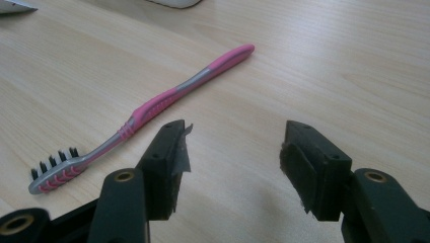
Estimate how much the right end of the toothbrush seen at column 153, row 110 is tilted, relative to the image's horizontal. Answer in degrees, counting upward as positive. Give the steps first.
Ends: right column 251, row 43; left column 31, row 193
Result: 34
